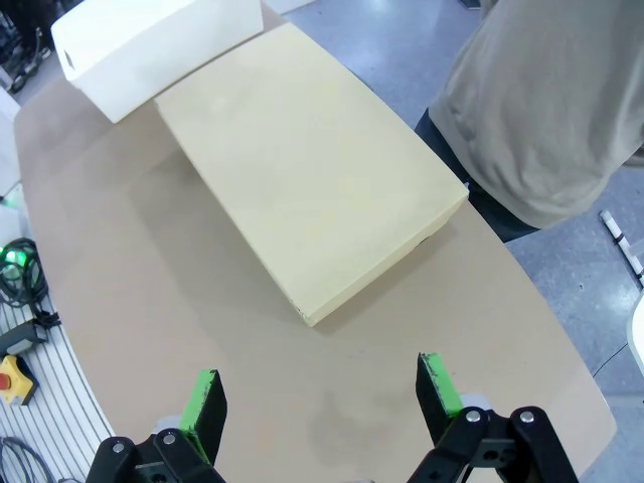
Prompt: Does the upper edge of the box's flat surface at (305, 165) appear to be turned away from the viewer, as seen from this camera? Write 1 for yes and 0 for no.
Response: 1

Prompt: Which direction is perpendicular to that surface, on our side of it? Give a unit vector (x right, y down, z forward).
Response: x=-0.03, y=-0.30, z=-0.95

